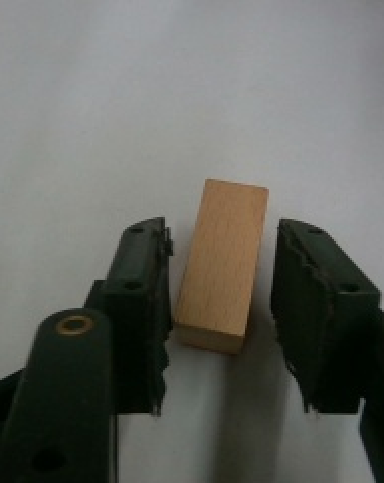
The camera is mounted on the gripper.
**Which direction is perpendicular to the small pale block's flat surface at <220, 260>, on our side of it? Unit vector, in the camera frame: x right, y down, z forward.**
x=0.00, y=-0.39, z=-0.92

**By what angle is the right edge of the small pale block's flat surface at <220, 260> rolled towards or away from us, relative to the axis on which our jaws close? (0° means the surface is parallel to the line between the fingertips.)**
1 degree towards

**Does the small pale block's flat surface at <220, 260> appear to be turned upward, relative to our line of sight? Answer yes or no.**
yes

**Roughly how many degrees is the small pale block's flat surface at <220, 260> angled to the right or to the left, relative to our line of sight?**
4 degrees right

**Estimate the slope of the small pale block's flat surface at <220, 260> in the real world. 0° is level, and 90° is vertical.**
3 degrees

